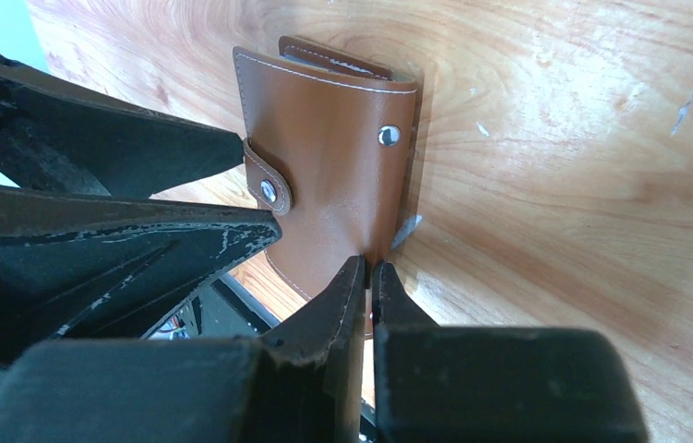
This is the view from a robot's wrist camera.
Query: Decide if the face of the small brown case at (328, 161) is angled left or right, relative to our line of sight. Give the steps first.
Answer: Normal (right, down, forward): (-0.69, 0.39, -0.61)
Result: Left
